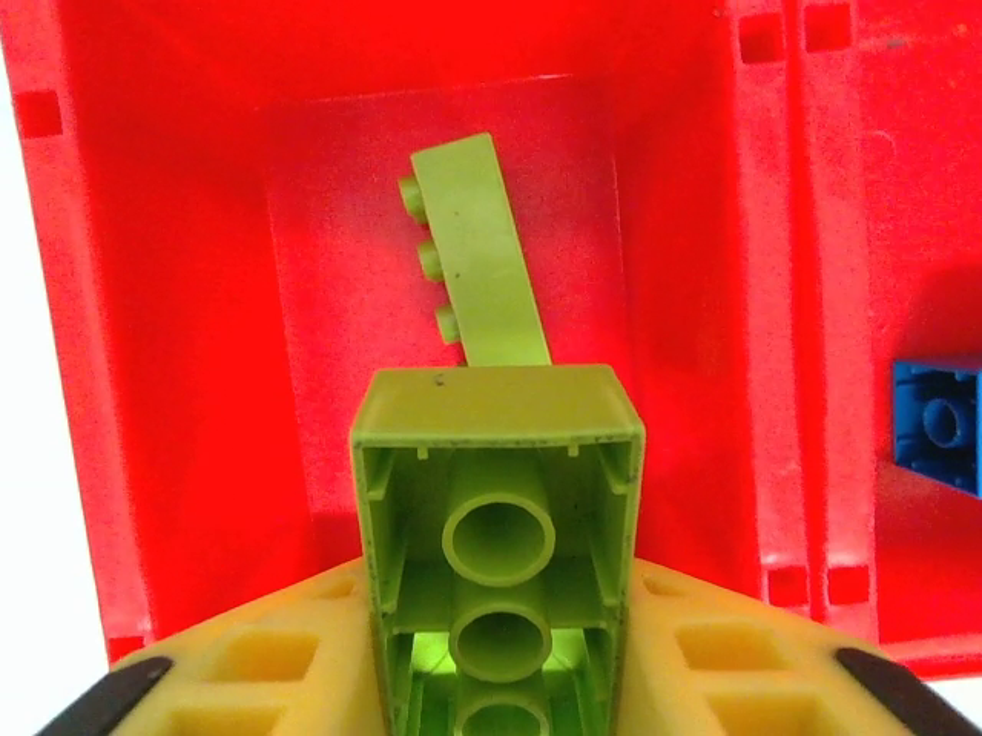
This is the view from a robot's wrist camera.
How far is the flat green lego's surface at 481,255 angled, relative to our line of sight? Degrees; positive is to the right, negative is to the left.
1
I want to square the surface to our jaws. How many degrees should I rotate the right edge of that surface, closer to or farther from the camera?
turn it 3 degrees closer to the camera
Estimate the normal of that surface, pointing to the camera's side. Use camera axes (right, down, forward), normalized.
[0.03, 0.07, -1.00]
